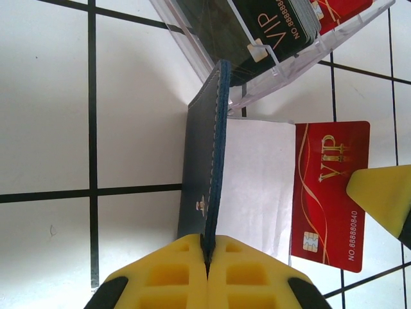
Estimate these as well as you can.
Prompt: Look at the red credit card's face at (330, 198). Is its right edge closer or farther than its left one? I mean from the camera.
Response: closer

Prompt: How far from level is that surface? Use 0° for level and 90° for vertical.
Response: 67 degrees

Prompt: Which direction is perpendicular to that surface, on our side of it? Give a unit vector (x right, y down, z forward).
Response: [-0.64, -0.16, -0.75]

